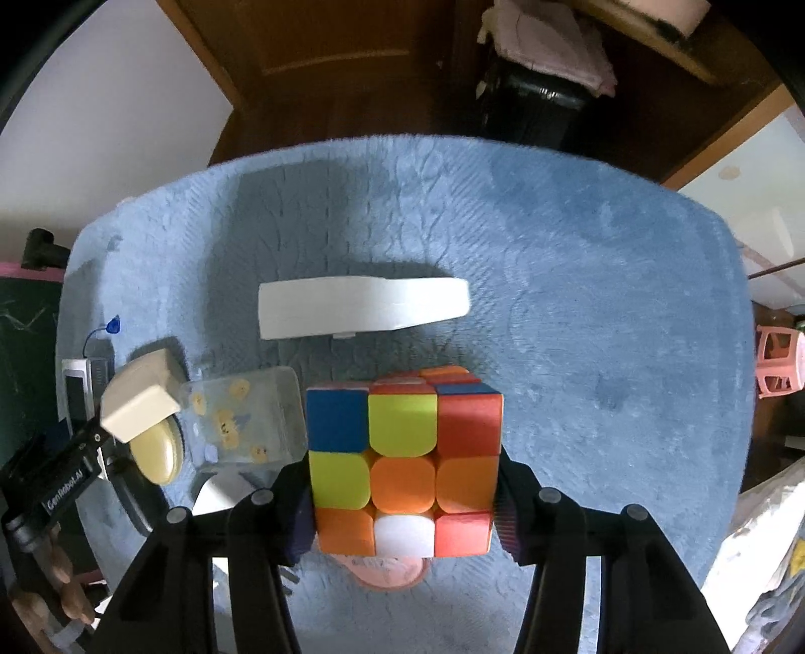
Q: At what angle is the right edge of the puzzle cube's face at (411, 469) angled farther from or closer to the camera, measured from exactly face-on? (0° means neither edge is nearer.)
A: Closer by 1°
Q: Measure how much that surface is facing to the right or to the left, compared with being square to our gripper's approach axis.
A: Left by 2°
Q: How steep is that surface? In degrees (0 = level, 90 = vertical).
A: 3°
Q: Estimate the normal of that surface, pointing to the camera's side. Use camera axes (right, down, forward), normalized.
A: x=-0.04, y=-0.08, z=-1.00
